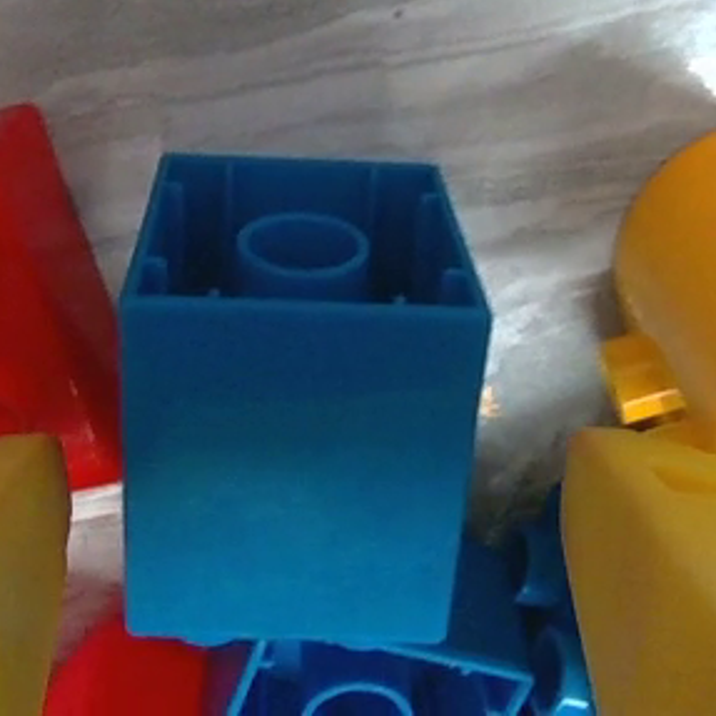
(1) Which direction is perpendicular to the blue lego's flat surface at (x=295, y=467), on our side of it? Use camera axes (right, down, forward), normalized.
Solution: [0.07, 0.50, -0.86]
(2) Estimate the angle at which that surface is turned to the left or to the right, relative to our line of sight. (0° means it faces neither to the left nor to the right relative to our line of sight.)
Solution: 1° right
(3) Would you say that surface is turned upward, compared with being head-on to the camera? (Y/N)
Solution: N
